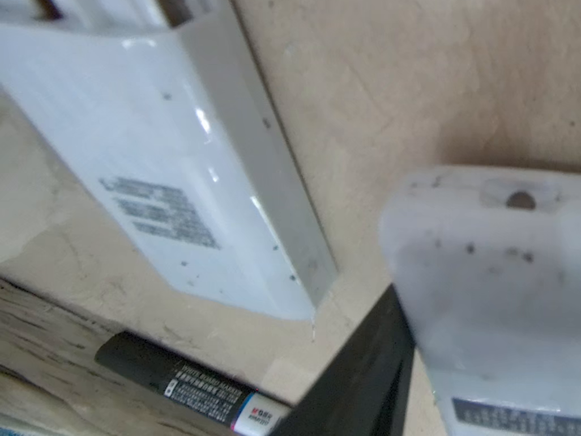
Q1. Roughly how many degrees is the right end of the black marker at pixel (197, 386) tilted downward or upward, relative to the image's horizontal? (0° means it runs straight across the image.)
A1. Down by 23 degrees

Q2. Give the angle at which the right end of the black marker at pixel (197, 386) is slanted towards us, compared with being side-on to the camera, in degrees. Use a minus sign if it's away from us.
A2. 19

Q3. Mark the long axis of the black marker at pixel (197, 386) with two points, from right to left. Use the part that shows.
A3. (283, 422) and (101, 345)

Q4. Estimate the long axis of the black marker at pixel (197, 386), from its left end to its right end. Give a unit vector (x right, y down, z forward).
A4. (0.84, 0.43, -0.34)

